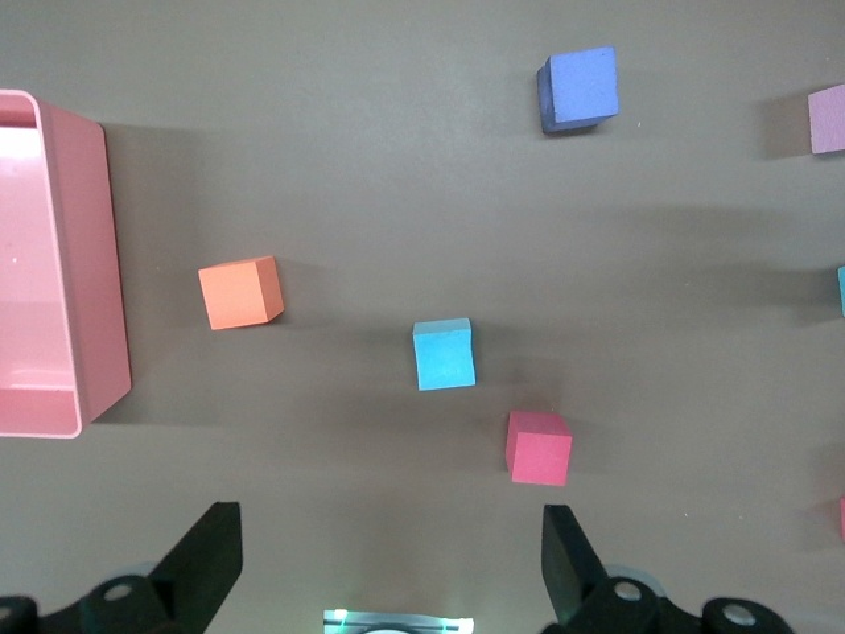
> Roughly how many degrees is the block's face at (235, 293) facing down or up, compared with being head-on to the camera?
10° down
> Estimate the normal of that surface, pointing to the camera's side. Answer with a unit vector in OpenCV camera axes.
[-0.02, 0.21, -0.98]
